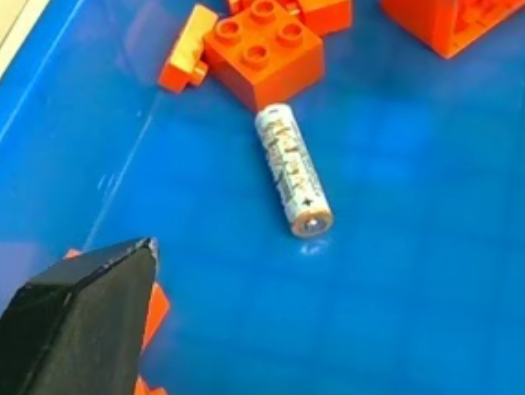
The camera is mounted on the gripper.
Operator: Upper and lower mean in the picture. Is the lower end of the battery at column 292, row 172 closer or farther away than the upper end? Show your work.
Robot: Ends: lower column 317, row 237; upper column 267, row 106
Axis, upper to lower (right, down, forward): x=0.27, y=0.79, z=-0.55
Result: Closer.
